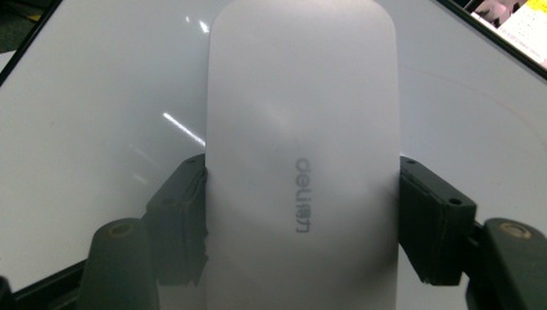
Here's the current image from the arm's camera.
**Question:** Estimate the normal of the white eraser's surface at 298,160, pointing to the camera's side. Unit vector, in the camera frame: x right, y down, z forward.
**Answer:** x=0.00, y=-0.04, z=-1.00

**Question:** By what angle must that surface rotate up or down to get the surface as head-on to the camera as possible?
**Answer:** turn it 1° down

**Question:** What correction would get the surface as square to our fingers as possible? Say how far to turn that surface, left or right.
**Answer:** turn it 1° right

